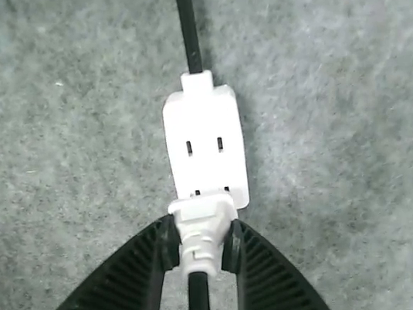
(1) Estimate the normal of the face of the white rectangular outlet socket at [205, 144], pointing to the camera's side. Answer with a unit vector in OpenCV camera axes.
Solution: (0.03, 0.34, -0.94)
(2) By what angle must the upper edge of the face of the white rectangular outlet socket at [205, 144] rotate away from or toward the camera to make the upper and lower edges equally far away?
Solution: turn it away from the camera by 18 degrees
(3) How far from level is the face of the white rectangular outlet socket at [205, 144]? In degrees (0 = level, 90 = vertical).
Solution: 9 degrees
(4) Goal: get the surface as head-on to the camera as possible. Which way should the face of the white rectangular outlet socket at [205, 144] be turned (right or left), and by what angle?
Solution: turn it left by 1 degree
